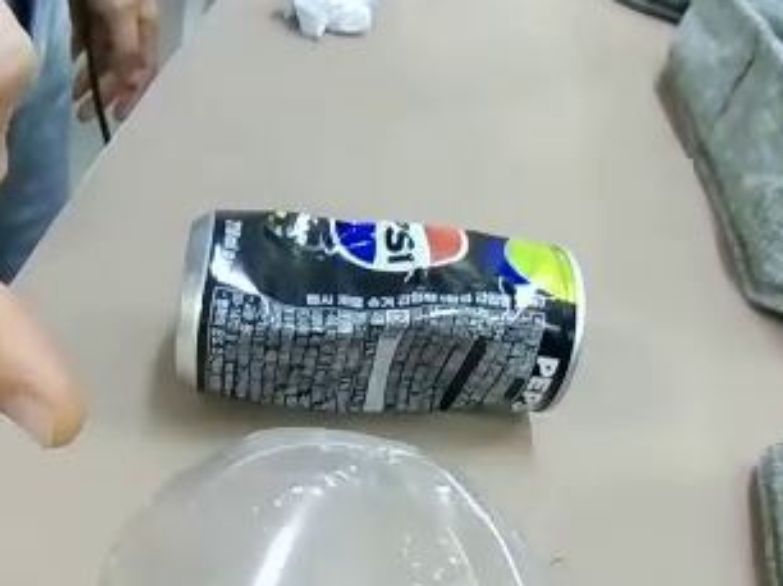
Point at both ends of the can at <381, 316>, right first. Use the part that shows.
<582, 337> and <179, 300>
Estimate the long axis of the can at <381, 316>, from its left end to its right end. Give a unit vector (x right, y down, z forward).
x=0.97, y=0.09, z=0.20
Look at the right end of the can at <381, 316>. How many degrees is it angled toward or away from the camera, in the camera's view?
12 degrees away from the camera
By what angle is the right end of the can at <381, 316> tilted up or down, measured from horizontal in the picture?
5 degrees down
